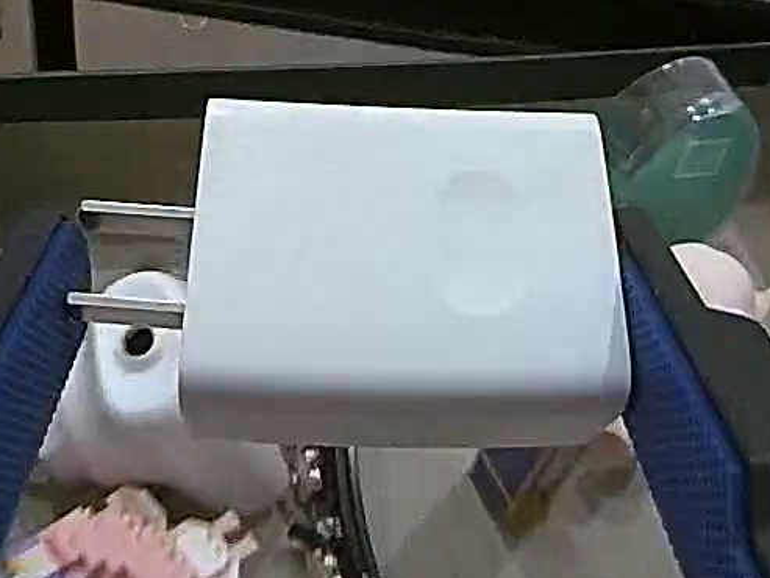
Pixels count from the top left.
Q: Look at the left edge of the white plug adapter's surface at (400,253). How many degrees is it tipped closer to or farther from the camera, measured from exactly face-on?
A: 9 degrees closer
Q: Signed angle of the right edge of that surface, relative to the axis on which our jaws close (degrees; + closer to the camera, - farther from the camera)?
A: -3
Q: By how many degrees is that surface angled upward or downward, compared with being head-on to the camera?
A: 24 degrees up
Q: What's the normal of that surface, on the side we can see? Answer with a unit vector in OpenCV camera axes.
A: (0.13, -0.36, -0.92)
